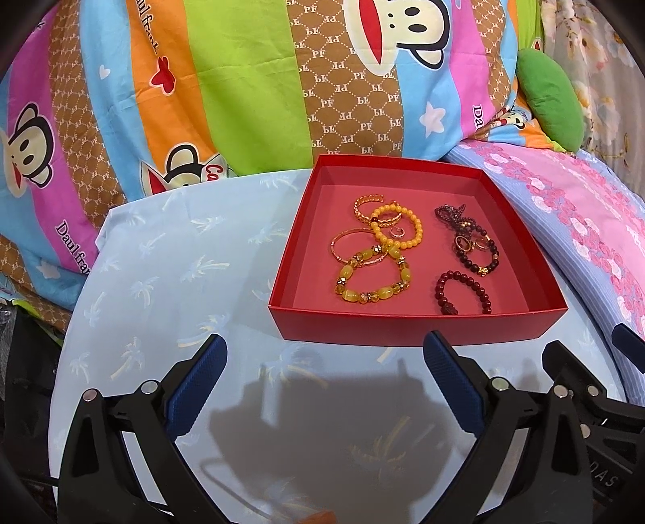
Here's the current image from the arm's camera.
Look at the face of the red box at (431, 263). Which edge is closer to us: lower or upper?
the lower edge

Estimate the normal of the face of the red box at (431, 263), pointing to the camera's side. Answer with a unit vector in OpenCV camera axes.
(-0.06, -0.67, -0.74)

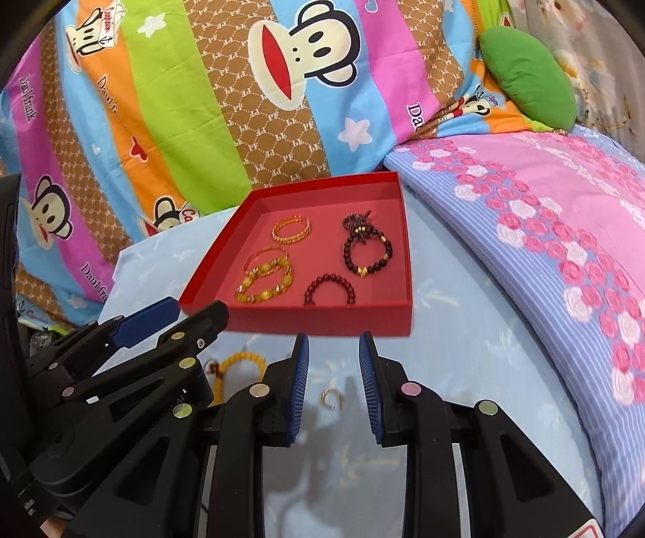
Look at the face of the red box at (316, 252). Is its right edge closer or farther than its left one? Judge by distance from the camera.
closer

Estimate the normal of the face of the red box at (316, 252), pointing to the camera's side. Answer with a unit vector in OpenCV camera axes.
(-0.24, -0.69, -0.68)

